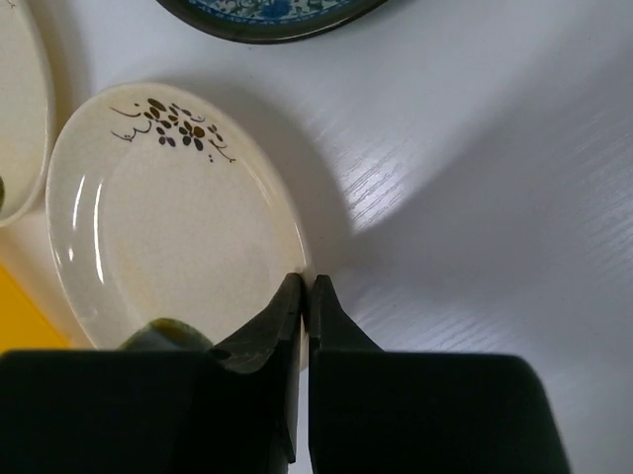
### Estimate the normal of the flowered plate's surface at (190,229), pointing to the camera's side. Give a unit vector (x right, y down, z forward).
[-0.39, 0.28, -0.88]

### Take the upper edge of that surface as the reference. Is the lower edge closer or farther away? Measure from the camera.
farther away

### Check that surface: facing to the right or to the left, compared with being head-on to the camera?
left

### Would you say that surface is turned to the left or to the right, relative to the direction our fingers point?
left

